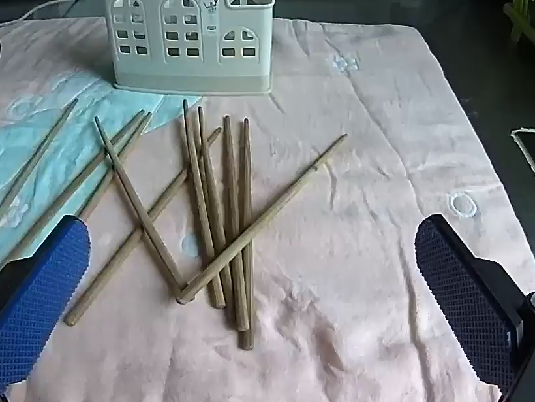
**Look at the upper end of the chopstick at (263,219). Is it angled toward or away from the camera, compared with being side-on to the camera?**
away

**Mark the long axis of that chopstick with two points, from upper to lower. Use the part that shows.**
(345,133) and (178,301)

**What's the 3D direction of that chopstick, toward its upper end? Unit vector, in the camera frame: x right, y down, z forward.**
x=0.55, y=-0.54, z=0.63

